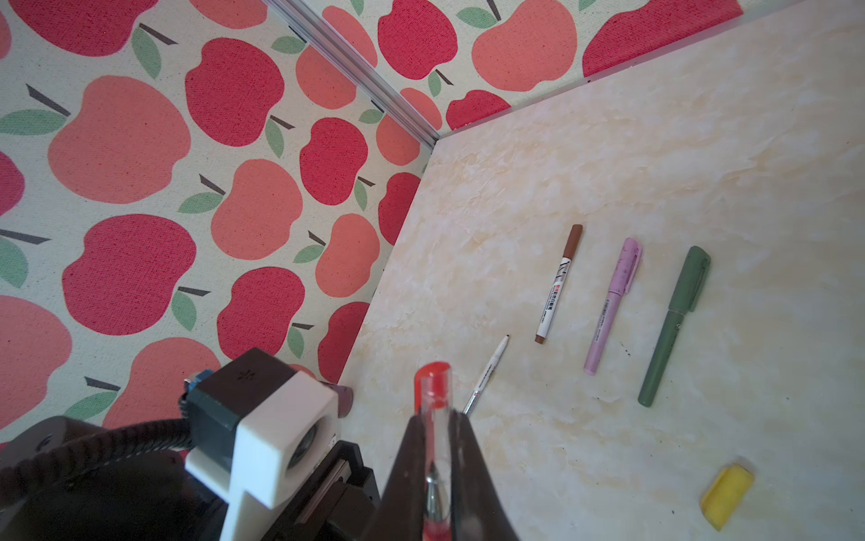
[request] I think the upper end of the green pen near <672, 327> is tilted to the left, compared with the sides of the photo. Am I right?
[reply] no
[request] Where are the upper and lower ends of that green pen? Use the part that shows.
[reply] <704, 247> and <641, 404>
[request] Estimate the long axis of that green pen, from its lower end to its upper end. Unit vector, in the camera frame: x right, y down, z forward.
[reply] [0.45, -0.89, 0.03]
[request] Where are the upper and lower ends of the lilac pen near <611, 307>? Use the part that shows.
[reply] <636, 239> and <586, 373>
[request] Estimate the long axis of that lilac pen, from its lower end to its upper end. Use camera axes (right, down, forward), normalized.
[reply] [0.42, -0.90, 0.06]
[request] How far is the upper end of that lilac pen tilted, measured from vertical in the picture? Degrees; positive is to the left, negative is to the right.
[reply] -20
